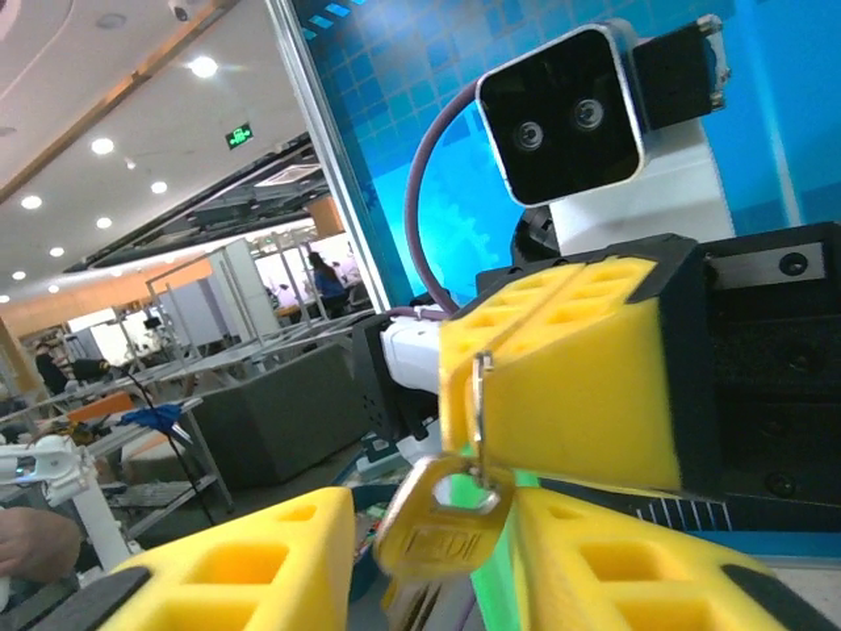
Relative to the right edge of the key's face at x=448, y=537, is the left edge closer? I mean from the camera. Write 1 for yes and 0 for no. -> 1
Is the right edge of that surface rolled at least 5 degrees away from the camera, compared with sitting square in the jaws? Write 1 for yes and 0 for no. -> 1
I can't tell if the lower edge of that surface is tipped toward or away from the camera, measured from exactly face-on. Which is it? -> away
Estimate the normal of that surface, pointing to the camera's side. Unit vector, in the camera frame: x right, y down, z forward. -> (0.24, 0.25, -0.94)
